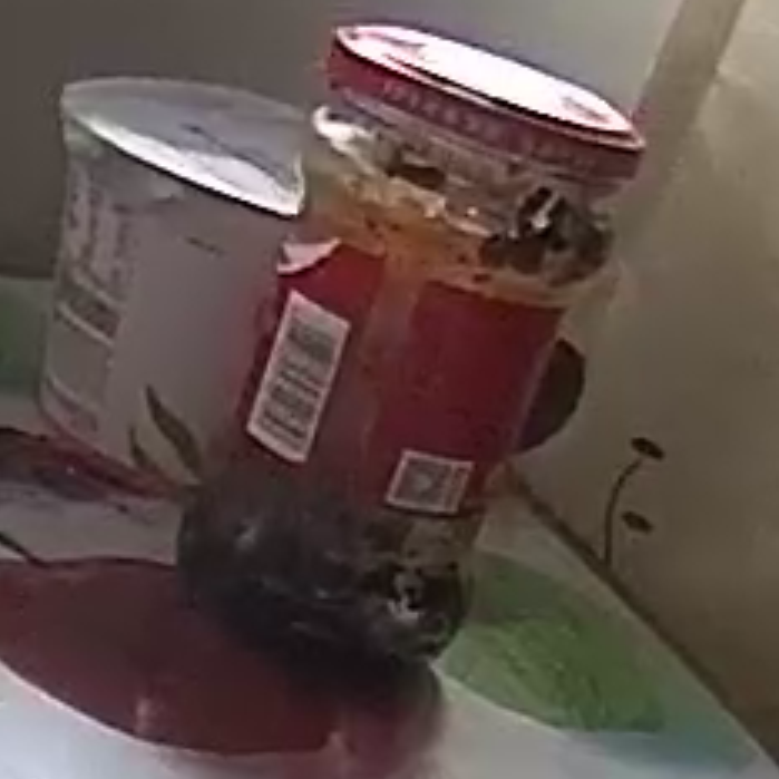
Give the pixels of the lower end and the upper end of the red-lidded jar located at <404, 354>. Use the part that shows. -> <298, 655> and <508, 57>
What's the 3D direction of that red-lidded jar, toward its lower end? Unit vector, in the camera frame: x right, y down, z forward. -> (-0.32, 0.90, 0.30)
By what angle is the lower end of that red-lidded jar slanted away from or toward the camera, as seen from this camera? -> Away by 17 degrees
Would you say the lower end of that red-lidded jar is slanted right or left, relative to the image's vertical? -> Left
